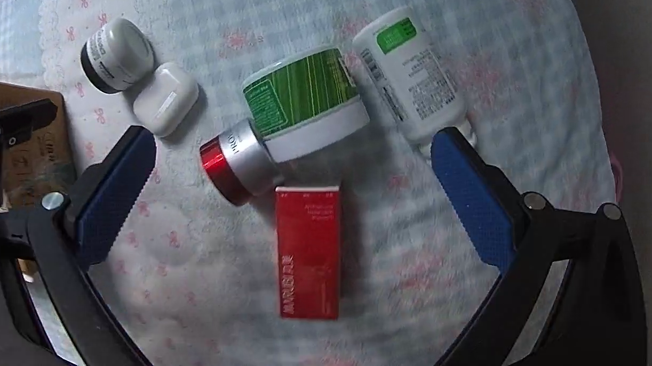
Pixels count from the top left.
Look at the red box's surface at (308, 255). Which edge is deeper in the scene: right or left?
left
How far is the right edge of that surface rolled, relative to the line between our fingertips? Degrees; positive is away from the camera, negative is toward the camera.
-11
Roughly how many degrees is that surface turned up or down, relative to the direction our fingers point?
31° up
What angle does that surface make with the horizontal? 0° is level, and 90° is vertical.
3°
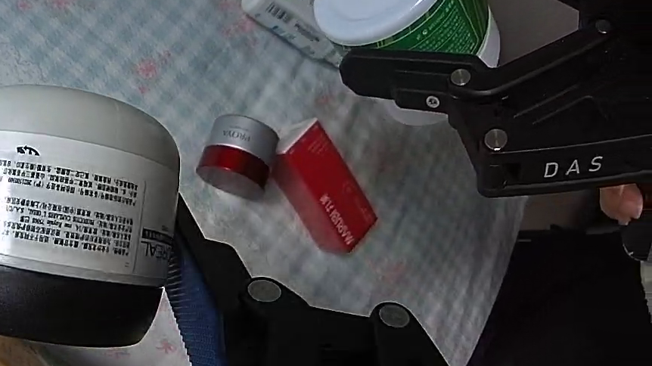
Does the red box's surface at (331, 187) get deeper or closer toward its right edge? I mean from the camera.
deeper
